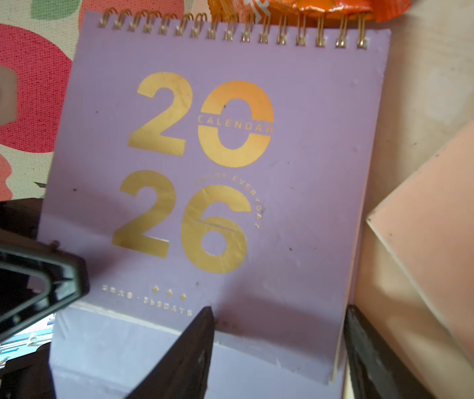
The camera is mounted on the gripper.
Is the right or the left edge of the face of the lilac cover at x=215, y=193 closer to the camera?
right

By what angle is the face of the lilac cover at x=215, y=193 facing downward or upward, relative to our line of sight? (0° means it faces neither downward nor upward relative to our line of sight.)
up by 2 degrees

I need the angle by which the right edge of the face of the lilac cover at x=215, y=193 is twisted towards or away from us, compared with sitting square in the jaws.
towards by 10 degrees

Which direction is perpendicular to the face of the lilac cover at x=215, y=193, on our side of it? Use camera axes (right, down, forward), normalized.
[-0.35, -0.01, -0.94]

